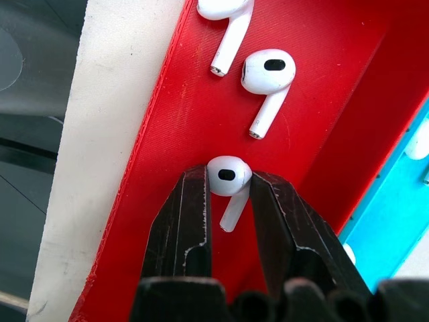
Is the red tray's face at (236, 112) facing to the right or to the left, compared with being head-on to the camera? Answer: right
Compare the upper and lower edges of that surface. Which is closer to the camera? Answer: upper
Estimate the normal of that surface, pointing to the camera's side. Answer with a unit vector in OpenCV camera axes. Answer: (0.12, 0.33, -0.94)
